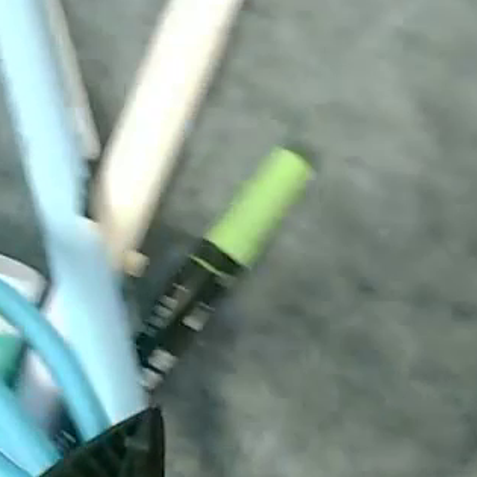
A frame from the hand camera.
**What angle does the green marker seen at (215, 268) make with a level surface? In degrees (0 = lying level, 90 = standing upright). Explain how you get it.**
Ends: lower (132, 377); upper (300, 156)
Axis, upper to lower (right, down, forward): [-0.61, 0.79, -0.02]
Up: [0.06, 0.05, -1.00]
Result: 2°

